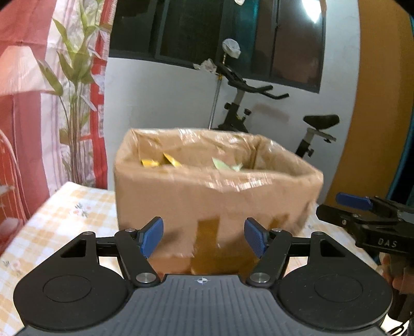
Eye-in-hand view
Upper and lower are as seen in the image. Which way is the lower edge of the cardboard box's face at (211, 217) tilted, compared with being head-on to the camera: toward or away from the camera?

Away

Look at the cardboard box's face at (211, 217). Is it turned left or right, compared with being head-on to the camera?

Right

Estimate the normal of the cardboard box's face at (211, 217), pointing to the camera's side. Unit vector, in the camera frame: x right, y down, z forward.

[0.23, 0.39, -0.89]

